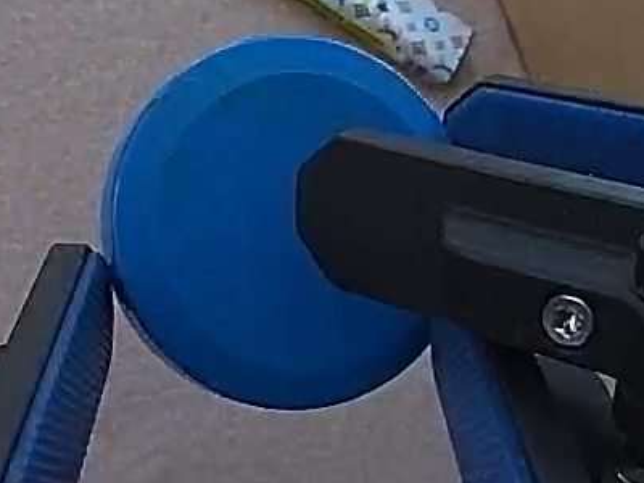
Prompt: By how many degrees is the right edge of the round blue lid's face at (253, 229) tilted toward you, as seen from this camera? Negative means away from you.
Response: -8

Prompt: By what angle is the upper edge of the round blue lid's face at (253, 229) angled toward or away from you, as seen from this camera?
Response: 4 deg away.

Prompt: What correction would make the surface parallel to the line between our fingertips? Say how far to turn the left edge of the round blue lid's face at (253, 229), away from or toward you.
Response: Turn it 8 deg away from me.

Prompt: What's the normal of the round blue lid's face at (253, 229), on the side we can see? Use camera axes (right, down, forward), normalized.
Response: [0.20, -0.06, -0.98]

